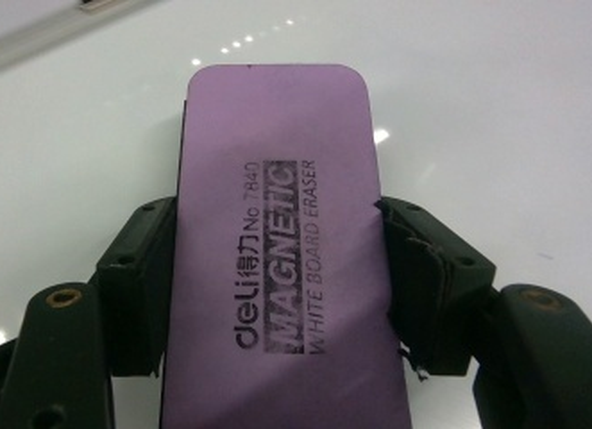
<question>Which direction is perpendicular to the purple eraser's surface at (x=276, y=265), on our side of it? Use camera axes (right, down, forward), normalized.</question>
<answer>(0.11, -0.36, -0.93)</answer>
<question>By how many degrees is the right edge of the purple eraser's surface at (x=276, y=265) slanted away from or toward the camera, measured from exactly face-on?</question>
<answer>away from the camera by 4 deg</answer>
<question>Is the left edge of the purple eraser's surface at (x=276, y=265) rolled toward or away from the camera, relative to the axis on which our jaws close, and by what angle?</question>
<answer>away from the camera by 2 deg</answer>
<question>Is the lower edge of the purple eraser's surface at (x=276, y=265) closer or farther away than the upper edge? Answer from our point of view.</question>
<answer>closer</answer>
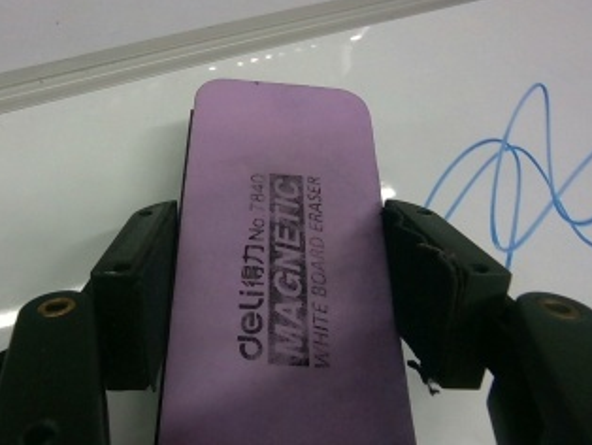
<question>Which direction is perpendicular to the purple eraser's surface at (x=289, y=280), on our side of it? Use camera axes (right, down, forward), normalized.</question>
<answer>(0.18, -0.43, -0.89)</answer>
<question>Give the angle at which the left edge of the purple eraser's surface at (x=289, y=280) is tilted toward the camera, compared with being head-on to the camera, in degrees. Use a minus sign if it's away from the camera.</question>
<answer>10</answer>
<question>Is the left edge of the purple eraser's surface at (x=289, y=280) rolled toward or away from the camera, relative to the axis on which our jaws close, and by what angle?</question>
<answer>toward the camera by 4 deg</answer>
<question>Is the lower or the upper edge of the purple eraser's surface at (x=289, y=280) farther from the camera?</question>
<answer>the upper edge</answer>
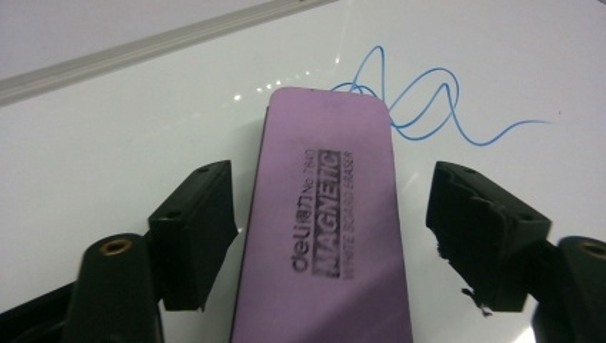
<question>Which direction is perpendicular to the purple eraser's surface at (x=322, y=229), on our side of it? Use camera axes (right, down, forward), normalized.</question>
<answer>(0.08, -0.53, -0.84)</answer>
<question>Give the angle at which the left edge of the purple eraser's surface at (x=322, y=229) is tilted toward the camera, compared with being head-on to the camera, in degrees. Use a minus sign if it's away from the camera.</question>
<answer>8</answer>
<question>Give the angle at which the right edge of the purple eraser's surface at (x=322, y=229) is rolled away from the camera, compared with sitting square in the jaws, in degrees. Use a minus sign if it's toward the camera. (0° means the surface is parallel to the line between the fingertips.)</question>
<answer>4</answer>
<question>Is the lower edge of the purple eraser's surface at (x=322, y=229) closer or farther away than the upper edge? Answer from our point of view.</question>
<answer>closer</answer>
